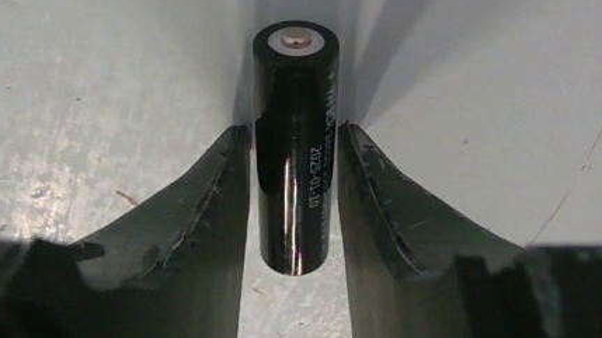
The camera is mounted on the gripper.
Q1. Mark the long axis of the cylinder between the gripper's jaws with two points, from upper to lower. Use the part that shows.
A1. <294, 21> and <295, 275>

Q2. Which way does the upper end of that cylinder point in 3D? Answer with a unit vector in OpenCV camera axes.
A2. (0.00, -0.78, -0.63)

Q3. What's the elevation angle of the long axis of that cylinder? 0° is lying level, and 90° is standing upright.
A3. 4 degrees

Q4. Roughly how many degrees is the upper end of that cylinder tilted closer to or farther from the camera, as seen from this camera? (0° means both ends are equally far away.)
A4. 39 degrees closer

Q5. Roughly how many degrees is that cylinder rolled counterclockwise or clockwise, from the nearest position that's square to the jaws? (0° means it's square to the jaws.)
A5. 0 degrees

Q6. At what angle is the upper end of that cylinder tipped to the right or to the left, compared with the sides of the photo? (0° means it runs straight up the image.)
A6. 0 degrees

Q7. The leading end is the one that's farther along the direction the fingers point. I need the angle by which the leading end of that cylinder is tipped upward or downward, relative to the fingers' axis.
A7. 69 degrees up

